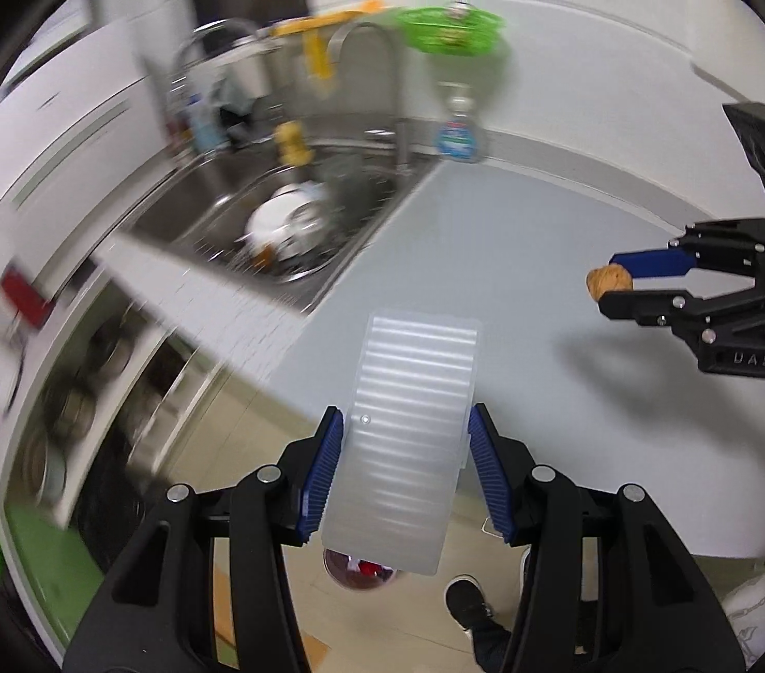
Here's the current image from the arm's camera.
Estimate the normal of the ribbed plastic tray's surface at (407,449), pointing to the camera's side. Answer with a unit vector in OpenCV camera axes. [-0.13, -0.31, -0.94]
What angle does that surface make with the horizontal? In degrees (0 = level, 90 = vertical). 15 deg.
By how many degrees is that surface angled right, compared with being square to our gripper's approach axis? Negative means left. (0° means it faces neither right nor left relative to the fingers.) -6
